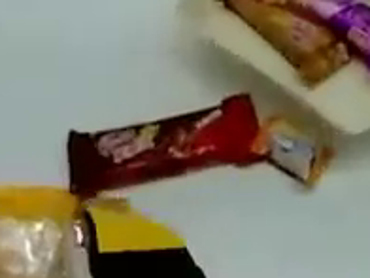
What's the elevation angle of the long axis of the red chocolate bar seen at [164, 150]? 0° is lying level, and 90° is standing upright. 1 deg.
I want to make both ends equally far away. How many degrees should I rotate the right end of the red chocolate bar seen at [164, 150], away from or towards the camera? Turn it towards the camera by 3 deg.
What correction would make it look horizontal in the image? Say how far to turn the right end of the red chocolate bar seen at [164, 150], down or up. Turn it down by 13 deg.
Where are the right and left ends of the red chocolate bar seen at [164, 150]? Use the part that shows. [258, 126] and [67, 168]
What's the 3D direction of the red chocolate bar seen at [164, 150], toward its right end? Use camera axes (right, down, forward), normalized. x=0.97, y=-0.20, z=0.10
